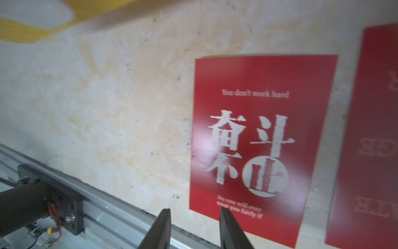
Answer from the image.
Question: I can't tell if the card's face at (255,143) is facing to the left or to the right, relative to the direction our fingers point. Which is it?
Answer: Left.

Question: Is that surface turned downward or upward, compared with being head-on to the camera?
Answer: Down.

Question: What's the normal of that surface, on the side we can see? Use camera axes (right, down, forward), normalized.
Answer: (-0.37, 0.12, -0.92)

